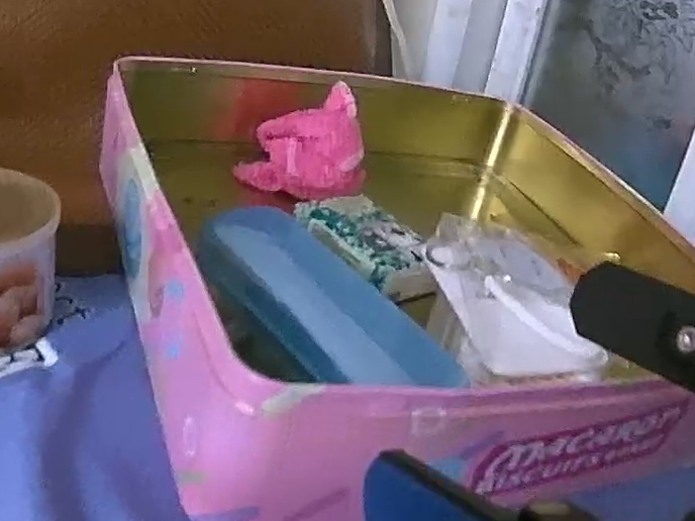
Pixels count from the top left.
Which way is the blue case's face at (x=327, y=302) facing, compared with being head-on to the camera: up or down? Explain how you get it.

Normal (right, down, forward): (0.21, -0.80, -0.57)
Result: Up

